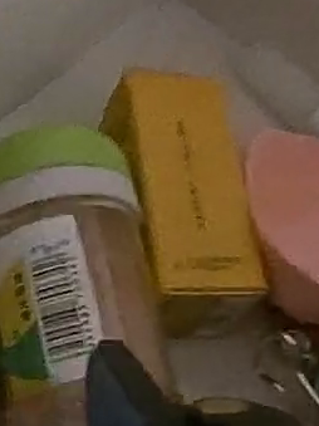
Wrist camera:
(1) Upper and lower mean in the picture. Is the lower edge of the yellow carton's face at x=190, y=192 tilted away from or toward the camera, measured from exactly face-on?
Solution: toward
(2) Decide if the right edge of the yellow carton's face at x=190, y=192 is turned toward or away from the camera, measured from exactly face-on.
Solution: away
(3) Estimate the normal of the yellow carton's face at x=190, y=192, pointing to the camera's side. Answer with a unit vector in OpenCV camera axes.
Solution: [0.31, -0.51, -0.81]
